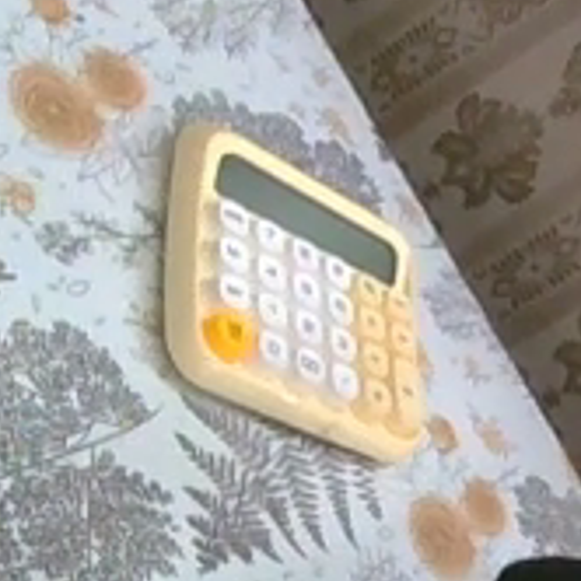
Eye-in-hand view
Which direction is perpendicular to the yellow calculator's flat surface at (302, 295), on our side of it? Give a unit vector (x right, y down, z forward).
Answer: (0.68, -0.47, -0.57)
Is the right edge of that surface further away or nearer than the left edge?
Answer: Further away
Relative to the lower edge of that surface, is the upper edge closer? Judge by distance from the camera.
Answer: No
